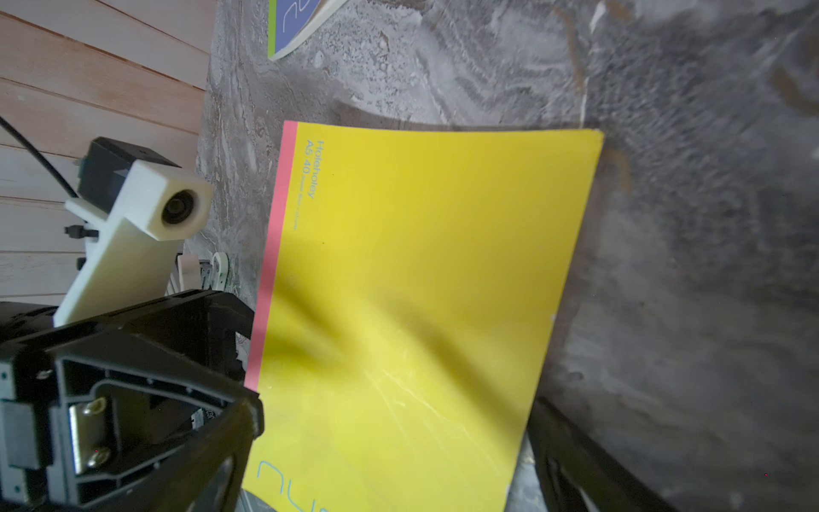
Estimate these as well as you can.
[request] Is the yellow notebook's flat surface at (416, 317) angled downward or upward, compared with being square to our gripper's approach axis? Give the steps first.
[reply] Normal (right, down, forward): [-0.50, 0.01, -0.86]
Fingers: [-0.04, -0.46, 0.89]
Result: up
